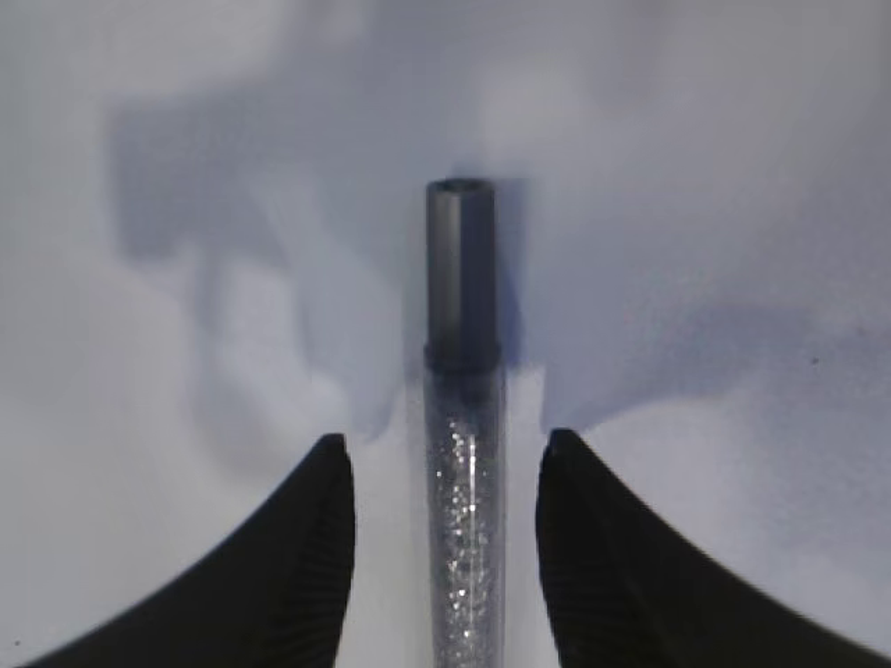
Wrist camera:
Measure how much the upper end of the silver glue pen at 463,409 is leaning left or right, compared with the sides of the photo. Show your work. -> Ends: upper 459,179; lower 468,667
Result: Left by 1°.
